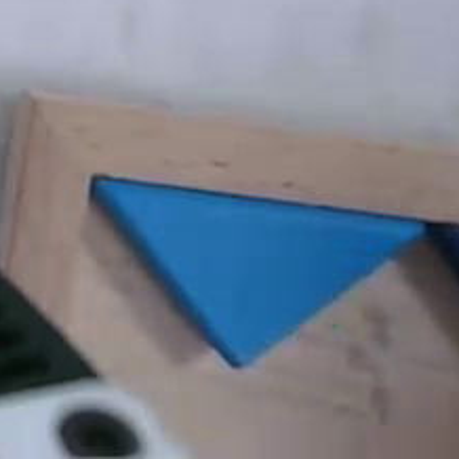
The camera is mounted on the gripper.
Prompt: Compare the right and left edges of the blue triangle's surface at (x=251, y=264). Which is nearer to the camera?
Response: left

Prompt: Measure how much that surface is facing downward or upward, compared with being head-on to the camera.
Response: 18° down

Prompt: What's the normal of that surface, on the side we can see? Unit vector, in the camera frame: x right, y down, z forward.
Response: [0.39, 0.26, -0.88]

